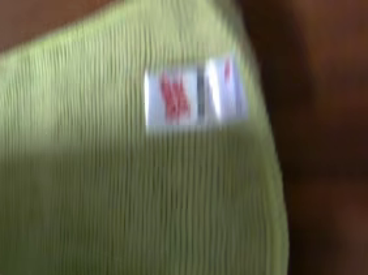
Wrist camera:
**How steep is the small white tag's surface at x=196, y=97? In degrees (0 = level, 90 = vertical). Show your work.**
Normal (right, down, forward): (-0.43, -0.18, -0.88)
Up: (-0.41, -0.21, -0.89)
Result: 3 degrees

